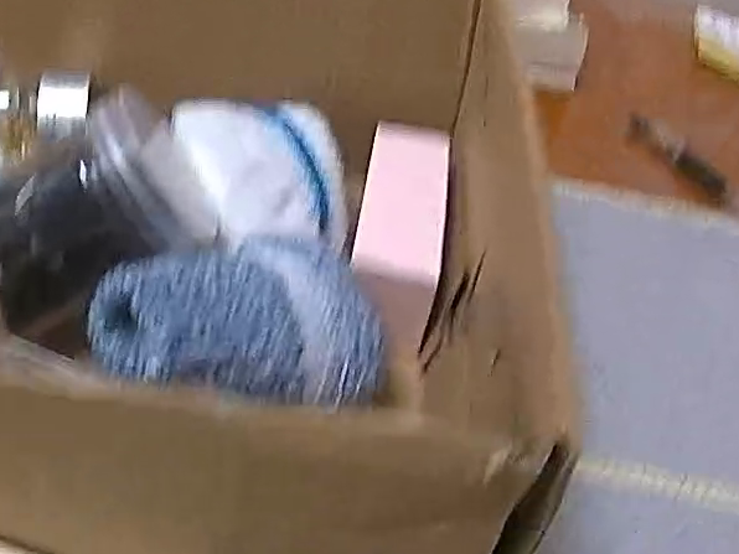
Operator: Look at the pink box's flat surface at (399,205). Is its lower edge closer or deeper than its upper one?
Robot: Closer
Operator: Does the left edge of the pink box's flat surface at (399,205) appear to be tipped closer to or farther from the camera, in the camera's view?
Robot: Closer
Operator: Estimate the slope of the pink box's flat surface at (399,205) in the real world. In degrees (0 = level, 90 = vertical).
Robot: 3°
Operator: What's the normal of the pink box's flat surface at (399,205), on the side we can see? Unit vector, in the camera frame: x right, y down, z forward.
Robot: (0.13, -0.73, -0.67)
